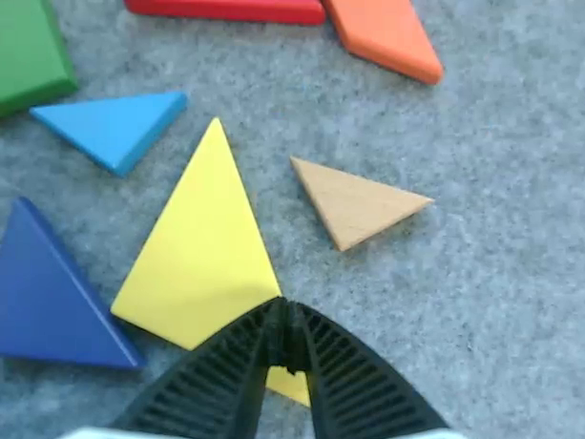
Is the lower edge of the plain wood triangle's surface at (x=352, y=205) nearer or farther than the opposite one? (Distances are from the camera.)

nearer

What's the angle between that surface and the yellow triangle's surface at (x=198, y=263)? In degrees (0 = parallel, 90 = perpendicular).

1 deg

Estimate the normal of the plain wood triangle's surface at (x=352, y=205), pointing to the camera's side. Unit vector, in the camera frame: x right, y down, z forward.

[-0.02, -0.19, -0.98]

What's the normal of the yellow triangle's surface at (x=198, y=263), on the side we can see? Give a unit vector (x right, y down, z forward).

[-0.02, -0.17, -0.98]

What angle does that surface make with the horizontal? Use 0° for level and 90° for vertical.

1 deg

